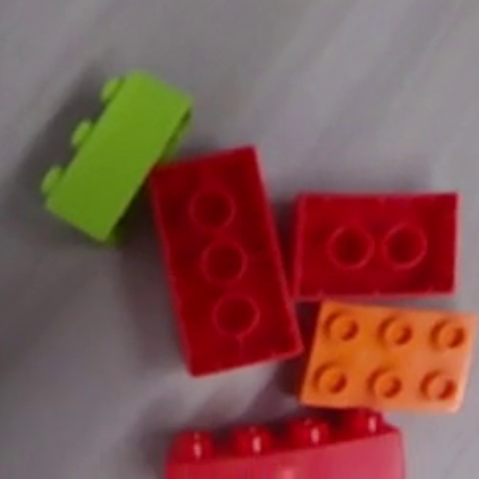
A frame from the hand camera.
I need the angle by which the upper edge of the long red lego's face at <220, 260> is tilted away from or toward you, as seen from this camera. away by 2°
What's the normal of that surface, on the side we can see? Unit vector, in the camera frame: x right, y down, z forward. (0.01, -0.06, -1.00)
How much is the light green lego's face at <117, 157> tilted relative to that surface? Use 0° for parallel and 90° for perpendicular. 3°
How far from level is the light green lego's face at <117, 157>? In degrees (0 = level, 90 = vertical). 0°
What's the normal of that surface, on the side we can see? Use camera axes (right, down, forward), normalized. (0.07, -0.06, -1.00)
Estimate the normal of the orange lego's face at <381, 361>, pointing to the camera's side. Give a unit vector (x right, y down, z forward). (0.04, -0.05, -1.00)
